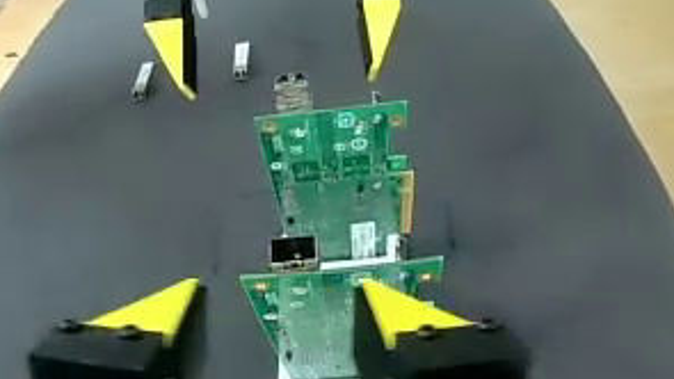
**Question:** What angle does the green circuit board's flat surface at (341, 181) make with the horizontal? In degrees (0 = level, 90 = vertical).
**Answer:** 90°.

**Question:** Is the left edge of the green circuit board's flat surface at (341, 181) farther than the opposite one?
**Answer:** No.

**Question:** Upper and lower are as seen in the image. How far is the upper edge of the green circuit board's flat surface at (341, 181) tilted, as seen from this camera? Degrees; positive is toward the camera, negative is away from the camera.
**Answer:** 50

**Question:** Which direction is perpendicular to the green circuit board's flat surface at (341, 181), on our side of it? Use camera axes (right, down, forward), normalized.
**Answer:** x=0.09, y=0.78, z=-0.62

